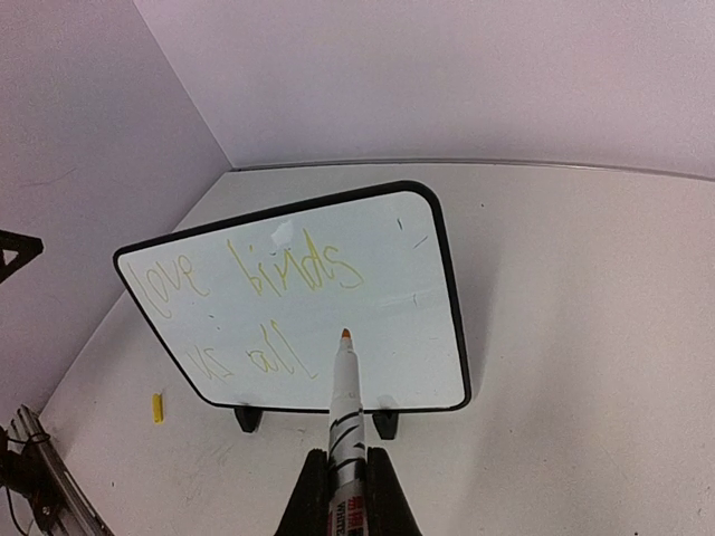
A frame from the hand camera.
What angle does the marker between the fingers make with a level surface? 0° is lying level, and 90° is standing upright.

20°

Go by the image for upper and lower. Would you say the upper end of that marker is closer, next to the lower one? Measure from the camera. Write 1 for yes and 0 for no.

0

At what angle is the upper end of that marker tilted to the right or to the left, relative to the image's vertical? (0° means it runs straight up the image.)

1° to the left

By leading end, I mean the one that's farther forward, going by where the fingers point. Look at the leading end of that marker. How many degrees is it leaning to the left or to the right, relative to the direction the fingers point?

0°

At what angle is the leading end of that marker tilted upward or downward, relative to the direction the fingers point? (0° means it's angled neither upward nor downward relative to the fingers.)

2° downward

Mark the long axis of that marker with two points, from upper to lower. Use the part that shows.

(345, 328) and (347, 535)

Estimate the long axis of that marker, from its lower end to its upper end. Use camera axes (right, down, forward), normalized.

(-0.03, -0.42, 0.91)

